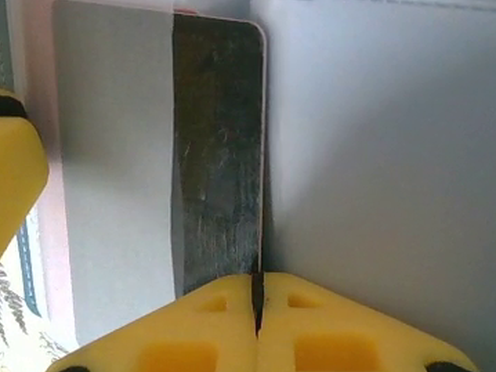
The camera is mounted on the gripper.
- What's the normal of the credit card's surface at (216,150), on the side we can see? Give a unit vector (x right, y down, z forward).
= (-0.63, 0.32, -0.70)
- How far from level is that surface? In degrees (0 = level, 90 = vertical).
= 5°
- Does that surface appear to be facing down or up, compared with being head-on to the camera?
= down
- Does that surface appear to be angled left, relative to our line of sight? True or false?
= true
